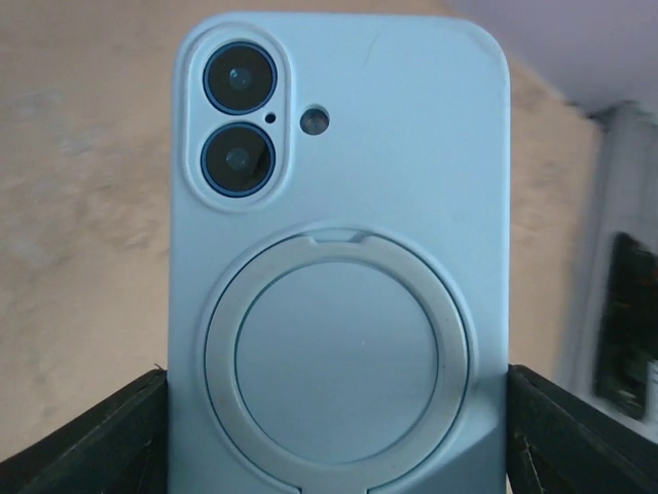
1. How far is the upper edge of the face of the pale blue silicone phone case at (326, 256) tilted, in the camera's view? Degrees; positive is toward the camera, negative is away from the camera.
-1
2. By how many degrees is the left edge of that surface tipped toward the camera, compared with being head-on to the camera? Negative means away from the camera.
1
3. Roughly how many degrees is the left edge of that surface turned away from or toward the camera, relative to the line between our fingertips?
Toward by 2 deg.
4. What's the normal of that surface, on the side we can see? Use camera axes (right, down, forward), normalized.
[0.02, -0.05, -1.00]
